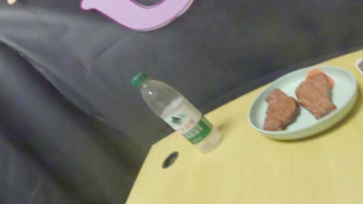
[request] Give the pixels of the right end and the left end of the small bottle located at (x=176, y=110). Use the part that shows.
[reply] (x=216, y=146) and (x=135, y=75)
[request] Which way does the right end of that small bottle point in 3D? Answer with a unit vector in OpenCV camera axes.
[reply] x=0.69, y=0.72, z=0.09
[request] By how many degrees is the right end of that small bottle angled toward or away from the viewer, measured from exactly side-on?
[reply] Away by 6°.
